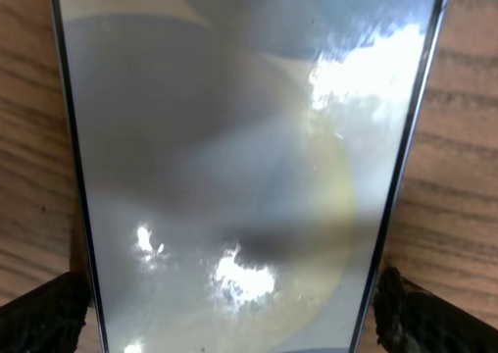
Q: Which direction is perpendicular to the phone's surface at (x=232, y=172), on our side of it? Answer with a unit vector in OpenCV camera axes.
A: [0.04, 0.36, -0.93]
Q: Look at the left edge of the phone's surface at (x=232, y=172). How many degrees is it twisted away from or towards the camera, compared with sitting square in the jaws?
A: 0 degrees
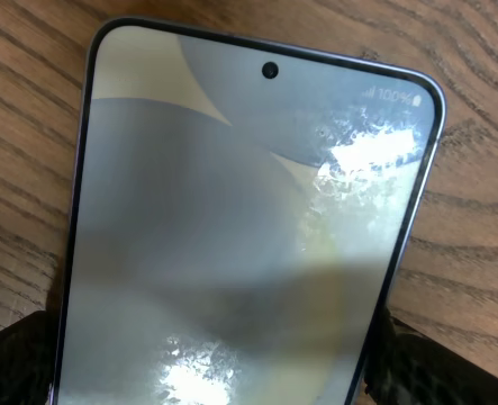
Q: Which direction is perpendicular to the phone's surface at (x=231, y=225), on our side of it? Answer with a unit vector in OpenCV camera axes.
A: [0.08, 0.18, -0.98]
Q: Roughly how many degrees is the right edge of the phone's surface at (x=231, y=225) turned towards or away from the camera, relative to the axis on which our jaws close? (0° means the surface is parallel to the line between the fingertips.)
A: 0 degrees
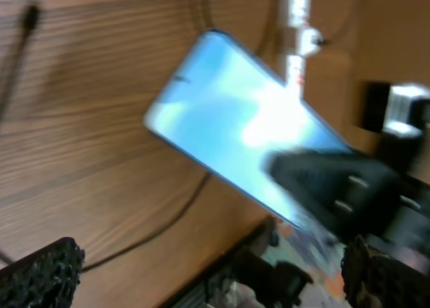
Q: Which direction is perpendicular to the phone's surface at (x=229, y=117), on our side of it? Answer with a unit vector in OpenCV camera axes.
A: [0.23, 0.35, -0.91]
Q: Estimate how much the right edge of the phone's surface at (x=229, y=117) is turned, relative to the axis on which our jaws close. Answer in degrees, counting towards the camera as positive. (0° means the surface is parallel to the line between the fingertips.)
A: -14
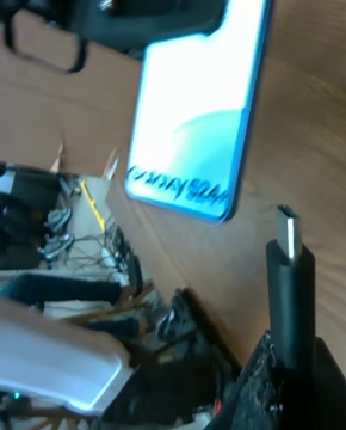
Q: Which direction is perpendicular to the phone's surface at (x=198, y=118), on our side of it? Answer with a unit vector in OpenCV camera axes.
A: [-0.70, 0.03, -0.71]
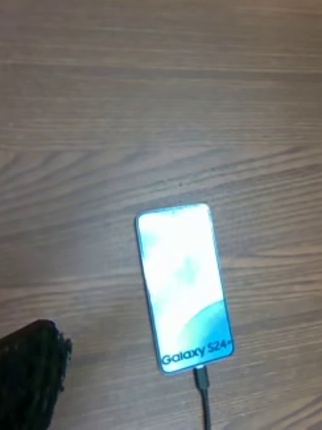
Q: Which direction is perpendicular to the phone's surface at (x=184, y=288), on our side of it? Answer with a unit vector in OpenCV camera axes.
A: [0.13, -0.13, -0.98]
